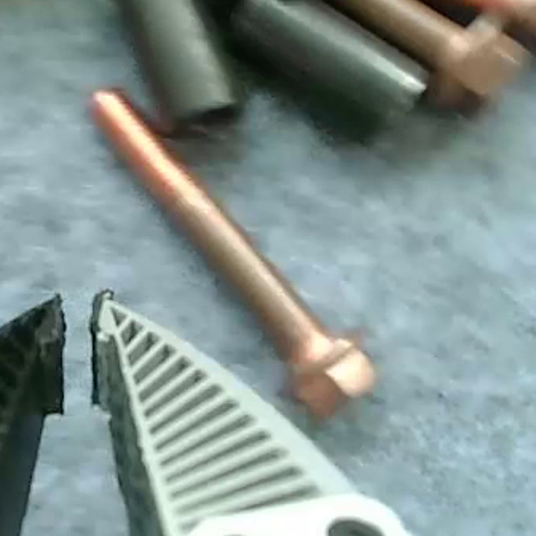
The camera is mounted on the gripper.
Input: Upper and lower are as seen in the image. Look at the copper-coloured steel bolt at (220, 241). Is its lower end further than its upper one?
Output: No
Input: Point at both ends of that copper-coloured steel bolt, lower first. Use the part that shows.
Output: (357, 400) and (95, 94)
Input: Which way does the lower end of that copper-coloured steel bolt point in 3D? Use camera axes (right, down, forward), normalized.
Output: [0.64, 0.76, -0.09]
